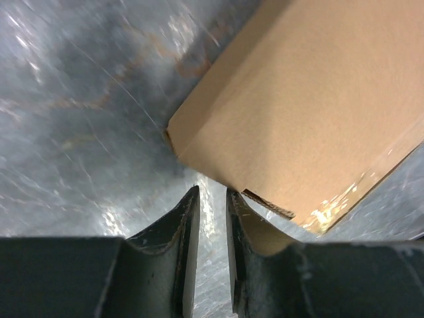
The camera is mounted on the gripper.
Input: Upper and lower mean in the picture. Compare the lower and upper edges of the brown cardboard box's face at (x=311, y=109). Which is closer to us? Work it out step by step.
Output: Normal (right, down, forward): [0.25, 0.53, -0.81]
Result: Upper.
